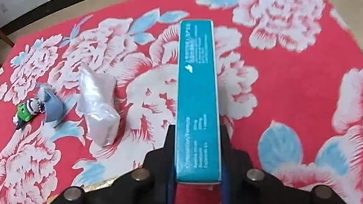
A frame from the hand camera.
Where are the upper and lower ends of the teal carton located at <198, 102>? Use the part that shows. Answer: <196, 19> and <199, 183>
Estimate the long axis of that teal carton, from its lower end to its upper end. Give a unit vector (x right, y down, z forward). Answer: x=0.02, y=-0.91, z=0.41
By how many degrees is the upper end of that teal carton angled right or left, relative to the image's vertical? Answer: left by 1 degree
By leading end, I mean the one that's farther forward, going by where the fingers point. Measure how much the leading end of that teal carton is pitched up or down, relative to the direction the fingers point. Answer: up by 45 degrees
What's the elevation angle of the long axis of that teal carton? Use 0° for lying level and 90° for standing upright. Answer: 8 degrees
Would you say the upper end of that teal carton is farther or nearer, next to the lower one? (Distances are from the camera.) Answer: farther
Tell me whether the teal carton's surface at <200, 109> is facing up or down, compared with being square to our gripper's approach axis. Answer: up
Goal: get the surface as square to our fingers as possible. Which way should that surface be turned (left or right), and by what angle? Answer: turn it right by 2 degrees
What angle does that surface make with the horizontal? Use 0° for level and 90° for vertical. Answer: 13 degrees
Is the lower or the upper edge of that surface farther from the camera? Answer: upper
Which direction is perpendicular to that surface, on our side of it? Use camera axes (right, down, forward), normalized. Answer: x=-0.08, y=-0.41, z=-0.91
